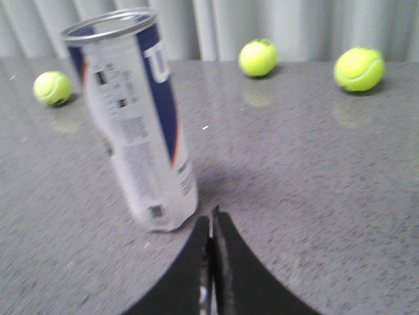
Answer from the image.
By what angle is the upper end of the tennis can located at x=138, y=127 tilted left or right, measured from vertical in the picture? Left by 19 deg.
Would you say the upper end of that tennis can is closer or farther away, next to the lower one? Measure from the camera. Closer.
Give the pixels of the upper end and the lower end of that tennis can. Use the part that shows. x=99, y=14 and x=173, y=229
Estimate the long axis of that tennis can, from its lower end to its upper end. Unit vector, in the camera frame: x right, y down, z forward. x=-0.15, y=-0.76, z=-0.63
